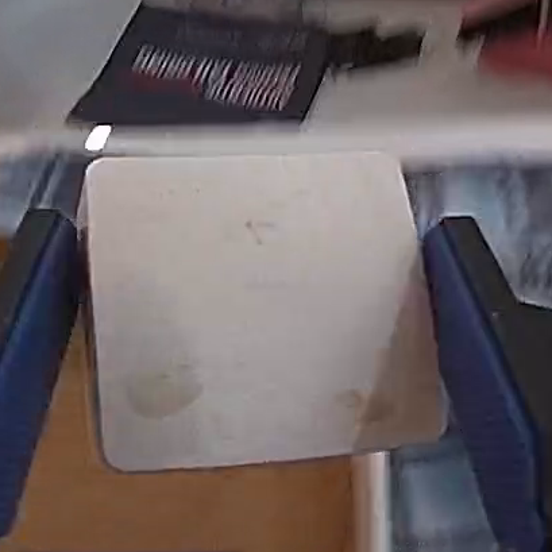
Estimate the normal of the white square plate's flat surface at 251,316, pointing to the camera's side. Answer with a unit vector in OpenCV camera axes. x=0.15, y=-0.18, z=-0.97
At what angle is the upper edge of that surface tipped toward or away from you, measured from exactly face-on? 8 deg away from me
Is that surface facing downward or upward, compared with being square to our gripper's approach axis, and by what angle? 43 deg upward
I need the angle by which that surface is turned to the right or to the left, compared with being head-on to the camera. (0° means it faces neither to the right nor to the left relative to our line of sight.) 7 deg to the right
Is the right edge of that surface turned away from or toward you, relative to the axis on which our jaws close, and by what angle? 6 deg away from me
